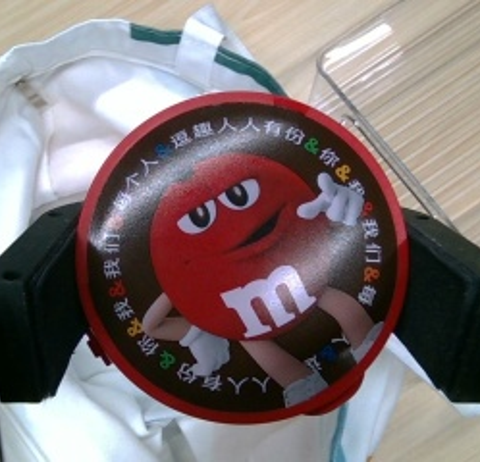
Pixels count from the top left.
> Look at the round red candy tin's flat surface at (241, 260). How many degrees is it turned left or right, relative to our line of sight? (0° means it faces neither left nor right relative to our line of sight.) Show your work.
Normal (right, down, forward): (0.06, -0.03, -1.00)
Result: Right by 4 degrees
